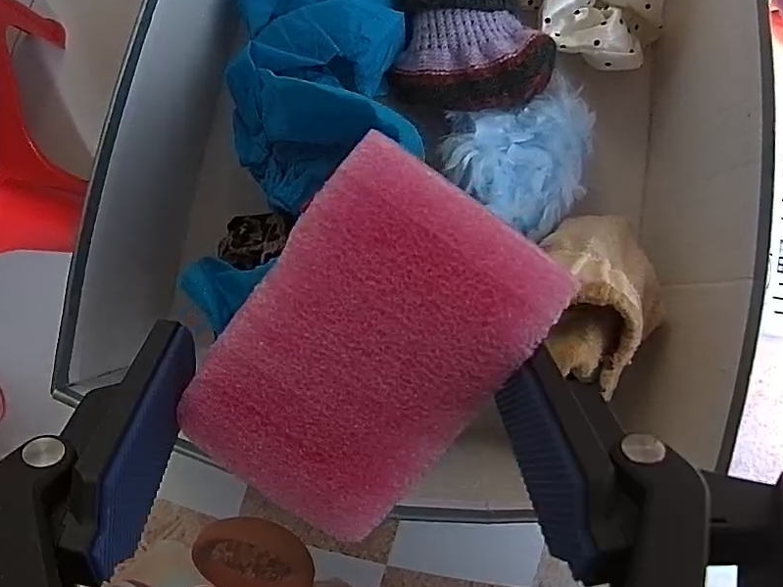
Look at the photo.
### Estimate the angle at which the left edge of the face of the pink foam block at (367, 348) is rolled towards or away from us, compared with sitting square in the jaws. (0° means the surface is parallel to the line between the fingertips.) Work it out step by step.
Normal (right, down, forward): x=0.01, y=0.21, z=-0.98
Line between the fingertips: x=1.00, y=0.00, z=0.10
Result: 5° away from us

